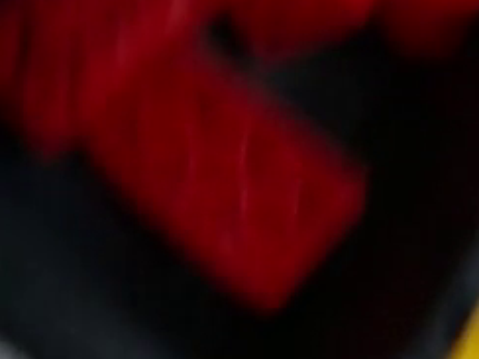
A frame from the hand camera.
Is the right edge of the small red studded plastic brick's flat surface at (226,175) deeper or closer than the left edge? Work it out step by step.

Normal (right, down, forward): (0.18, -0.03, -0.98)
Result: deeper

